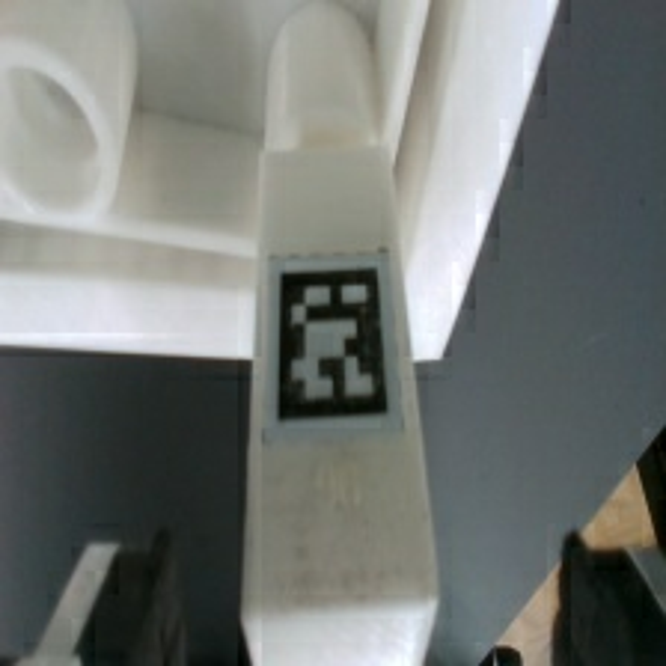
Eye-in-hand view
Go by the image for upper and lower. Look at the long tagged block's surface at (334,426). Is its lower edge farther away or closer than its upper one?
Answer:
Closer
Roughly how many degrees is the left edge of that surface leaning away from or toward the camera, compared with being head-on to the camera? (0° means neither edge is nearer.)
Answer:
0 degrees
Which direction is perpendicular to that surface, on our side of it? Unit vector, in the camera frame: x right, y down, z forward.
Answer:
x=0.00, y=-0.60, z=-0.80
